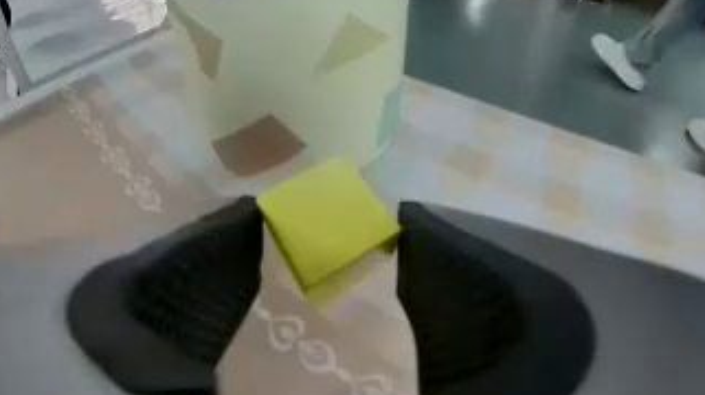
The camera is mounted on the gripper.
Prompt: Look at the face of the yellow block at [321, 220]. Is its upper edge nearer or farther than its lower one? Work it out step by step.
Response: Normal (right, down, forward): x=0.04, y=-0.31, z=-0.95
Result: farther

